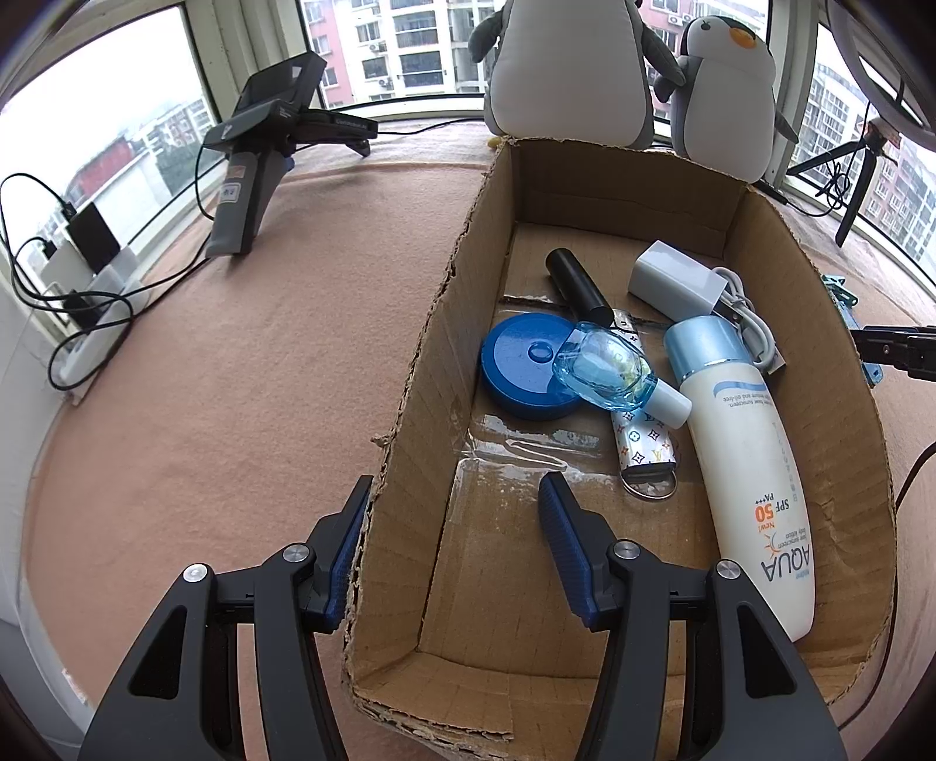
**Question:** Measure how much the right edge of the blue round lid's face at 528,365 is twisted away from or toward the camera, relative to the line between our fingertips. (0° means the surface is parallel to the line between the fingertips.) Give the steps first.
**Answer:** Normal (right, down, forward): x=-0.05, y=-0.54, z=-0.84
Line between the fingertips: x=1.00, y=0.01, z=0.03
Result: 5 degrees toward the camera

